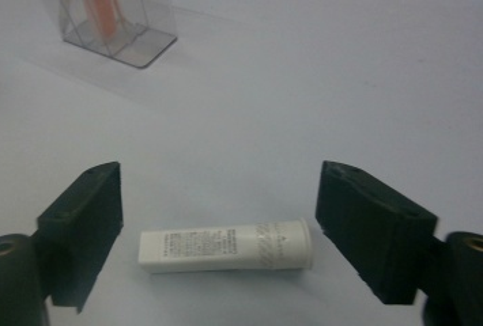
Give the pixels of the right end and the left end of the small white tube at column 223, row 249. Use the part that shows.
column 311, row 245 and column 139, row 252
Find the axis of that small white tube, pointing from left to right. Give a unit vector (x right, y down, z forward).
[1.00, -0.08, -0.01]
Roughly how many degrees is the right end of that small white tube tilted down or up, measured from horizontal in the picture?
2 deg up.
